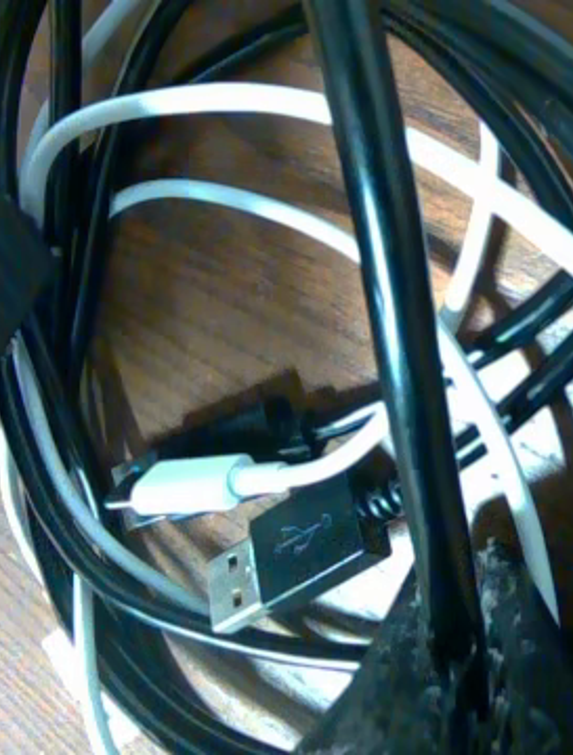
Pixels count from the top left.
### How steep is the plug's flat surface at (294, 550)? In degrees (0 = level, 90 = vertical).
18°.

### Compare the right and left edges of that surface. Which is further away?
The left edge.

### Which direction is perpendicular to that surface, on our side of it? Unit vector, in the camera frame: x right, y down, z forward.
(-0.64, -0.20, -0.75)

